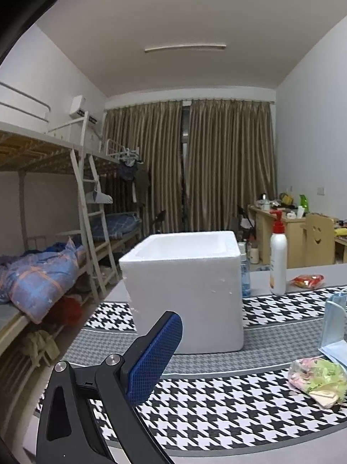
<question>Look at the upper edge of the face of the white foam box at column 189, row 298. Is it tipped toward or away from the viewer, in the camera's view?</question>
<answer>toward the viewer</answer>
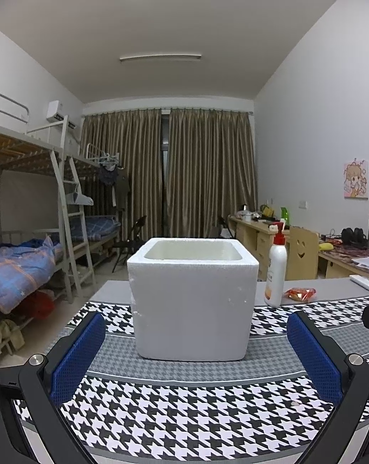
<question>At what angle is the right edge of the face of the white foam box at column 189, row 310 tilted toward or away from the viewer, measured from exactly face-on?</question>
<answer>toward the viewer by 2 deg</answer>
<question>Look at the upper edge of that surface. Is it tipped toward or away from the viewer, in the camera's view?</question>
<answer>toward the viewer</answer>
